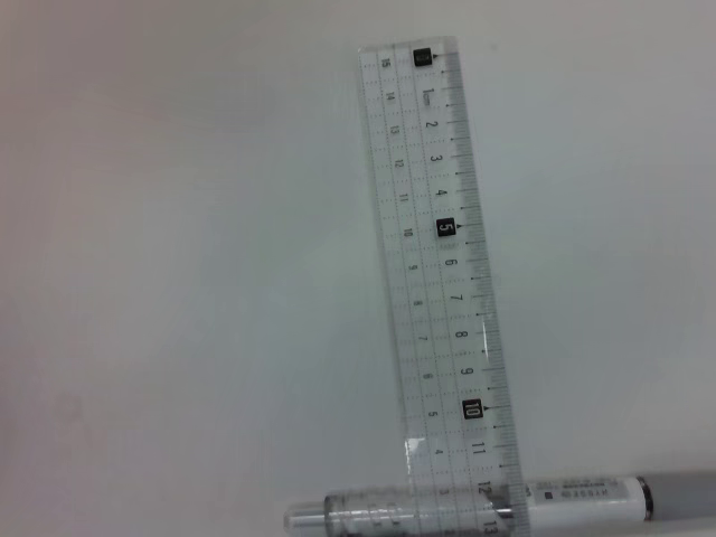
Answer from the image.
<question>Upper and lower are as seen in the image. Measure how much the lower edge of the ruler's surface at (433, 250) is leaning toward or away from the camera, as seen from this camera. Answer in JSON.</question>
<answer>{"direction": "toward", "degrees": 7}</answer>
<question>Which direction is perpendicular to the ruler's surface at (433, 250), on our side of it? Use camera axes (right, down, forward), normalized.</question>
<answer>(-0.01, -0.09, -1.00)</answer>
